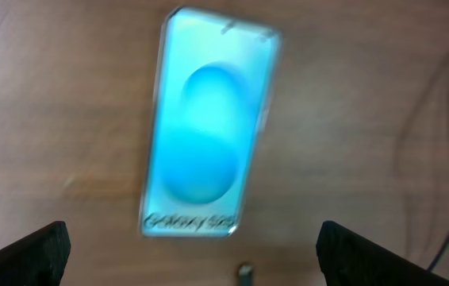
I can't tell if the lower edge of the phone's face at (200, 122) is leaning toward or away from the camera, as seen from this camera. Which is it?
Away from the camera.
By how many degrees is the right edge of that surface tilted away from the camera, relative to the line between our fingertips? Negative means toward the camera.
13
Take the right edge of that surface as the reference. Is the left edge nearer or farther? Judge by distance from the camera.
Nearer.
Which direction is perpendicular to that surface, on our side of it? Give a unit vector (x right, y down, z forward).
(0.33, 0.28, -0.90)
